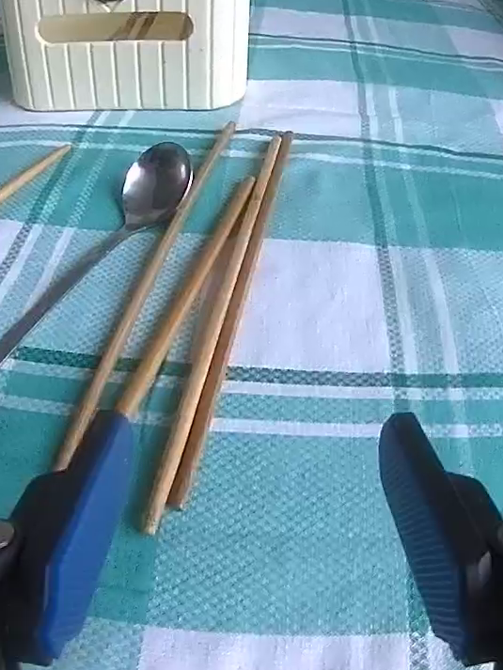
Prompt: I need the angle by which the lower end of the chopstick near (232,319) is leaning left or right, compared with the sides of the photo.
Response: Left by 17 deg

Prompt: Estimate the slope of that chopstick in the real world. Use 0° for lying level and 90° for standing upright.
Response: 0 deg

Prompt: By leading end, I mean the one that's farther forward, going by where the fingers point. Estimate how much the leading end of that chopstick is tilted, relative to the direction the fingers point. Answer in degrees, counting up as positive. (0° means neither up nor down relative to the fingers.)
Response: 28

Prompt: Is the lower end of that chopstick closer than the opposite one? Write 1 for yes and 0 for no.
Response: 1

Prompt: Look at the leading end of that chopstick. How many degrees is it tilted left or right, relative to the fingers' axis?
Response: Right by 12 deg

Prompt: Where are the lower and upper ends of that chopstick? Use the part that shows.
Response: (176,507) and (288,131)

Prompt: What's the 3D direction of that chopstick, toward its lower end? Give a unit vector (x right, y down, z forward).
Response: [-0.19, 0.74, -0.64]

